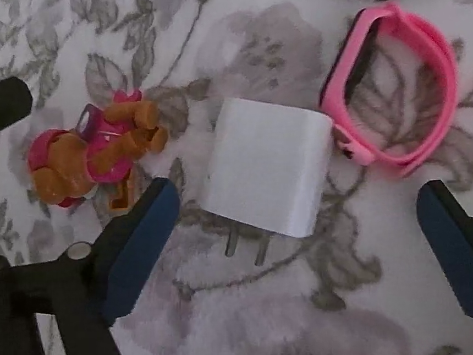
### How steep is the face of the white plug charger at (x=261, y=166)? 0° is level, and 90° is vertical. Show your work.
Normal (right, down, forward): x=-0.37, y=-0.10, z=-0.93
Up: x=-0.39, y=-0.11, z=-0.91
Result: 2°

